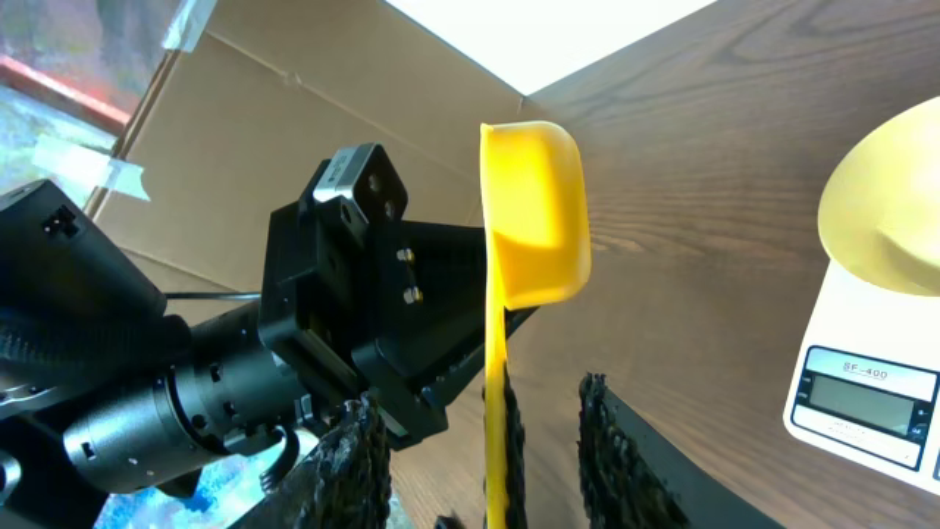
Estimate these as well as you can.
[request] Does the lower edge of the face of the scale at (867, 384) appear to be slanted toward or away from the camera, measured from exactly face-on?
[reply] Toward.
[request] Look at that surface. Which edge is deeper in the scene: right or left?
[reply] Left.
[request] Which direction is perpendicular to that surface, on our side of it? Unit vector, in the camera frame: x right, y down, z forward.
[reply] [-0.86, -0.30, -0.41]
